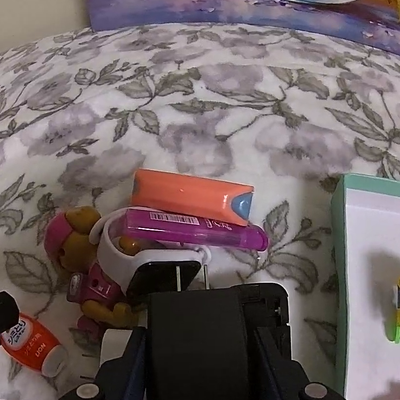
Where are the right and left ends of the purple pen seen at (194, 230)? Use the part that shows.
(268, 242) and (119, 220)
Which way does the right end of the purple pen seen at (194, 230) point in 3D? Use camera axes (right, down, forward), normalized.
(0.94, 0.18, 0.29)
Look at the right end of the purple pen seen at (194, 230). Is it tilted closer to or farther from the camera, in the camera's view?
farther
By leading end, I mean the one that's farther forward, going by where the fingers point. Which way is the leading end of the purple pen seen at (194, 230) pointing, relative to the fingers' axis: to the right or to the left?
right
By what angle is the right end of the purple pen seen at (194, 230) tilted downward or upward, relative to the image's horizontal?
down by 9 degrees
